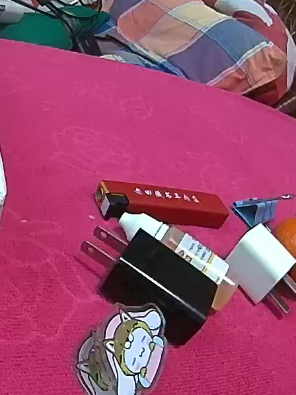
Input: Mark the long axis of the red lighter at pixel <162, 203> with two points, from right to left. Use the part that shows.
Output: <229, 214> and <94, 194>
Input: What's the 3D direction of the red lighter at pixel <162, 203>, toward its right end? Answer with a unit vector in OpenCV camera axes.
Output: x=0.85, y=0.10, z=0.52
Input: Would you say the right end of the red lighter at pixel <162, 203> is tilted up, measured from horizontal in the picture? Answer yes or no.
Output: No
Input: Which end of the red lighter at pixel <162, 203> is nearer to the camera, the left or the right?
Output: Left
